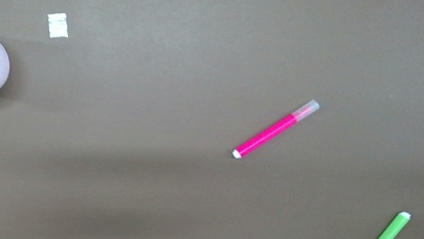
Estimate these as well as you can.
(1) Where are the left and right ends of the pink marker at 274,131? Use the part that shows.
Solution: 233,156 and 318,103
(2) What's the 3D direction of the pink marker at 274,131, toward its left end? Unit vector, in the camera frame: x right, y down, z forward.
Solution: [-0.83, 0.53, -0.15]
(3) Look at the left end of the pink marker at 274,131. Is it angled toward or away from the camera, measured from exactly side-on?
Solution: Toward
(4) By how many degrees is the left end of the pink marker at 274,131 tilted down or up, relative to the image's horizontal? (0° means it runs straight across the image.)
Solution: Down by 32°
